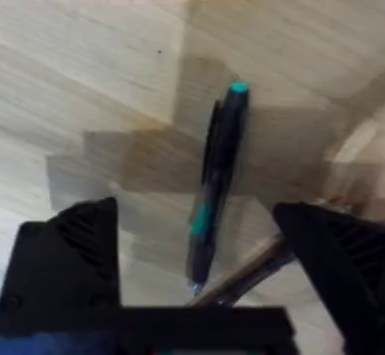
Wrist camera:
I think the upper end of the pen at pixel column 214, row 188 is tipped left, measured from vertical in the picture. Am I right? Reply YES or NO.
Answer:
NO
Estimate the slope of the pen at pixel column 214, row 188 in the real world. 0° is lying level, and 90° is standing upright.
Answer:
1°
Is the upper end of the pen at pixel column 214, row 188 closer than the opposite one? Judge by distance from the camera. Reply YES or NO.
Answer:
YES
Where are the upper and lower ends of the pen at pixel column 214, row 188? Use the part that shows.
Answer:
column 237, row 81 and column 192, row 293
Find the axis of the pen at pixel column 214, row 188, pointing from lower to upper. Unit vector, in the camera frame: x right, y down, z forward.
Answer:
x=0.14, y=-0.83, z=-0.54
